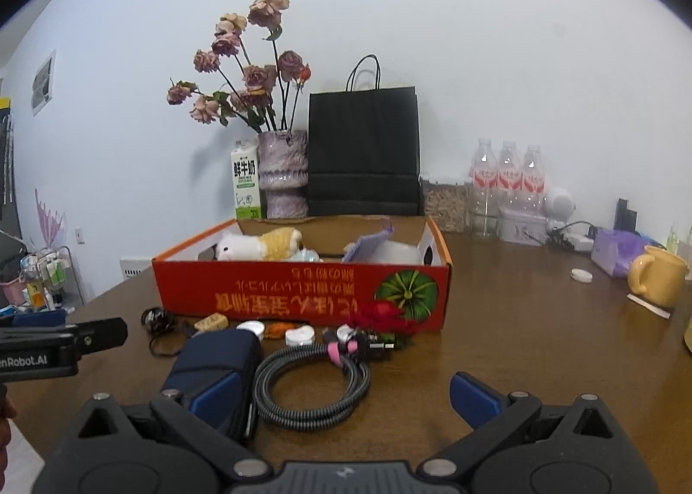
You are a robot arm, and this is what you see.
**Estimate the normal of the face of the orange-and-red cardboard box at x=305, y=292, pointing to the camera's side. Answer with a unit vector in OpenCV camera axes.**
x=-0.16, y=0.33, z=-0.93

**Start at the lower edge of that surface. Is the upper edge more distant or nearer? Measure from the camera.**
Nearer.

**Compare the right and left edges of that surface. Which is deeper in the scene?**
Left.

